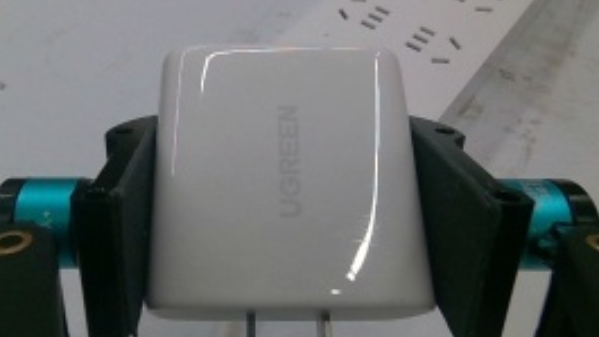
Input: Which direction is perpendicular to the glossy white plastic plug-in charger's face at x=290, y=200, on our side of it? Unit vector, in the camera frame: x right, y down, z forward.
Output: [0.08, -0.33, -0.94]
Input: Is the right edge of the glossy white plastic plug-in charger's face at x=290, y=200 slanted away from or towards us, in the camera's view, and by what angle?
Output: 4° away from us
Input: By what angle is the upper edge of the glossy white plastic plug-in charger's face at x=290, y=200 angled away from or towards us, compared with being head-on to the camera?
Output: 16° away from us
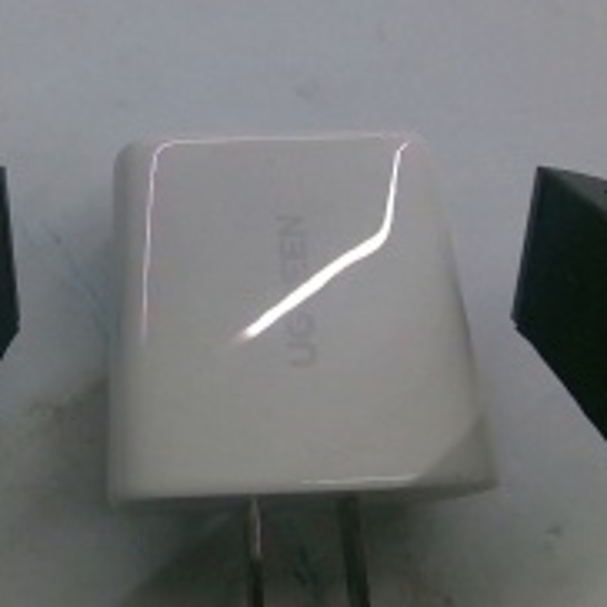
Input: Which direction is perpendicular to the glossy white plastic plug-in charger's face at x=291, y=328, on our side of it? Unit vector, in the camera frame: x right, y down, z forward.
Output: [0.15, -0.35, -0.93]
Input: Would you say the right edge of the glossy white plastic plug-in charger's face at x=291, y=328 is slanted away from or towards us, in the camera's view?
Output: away from us
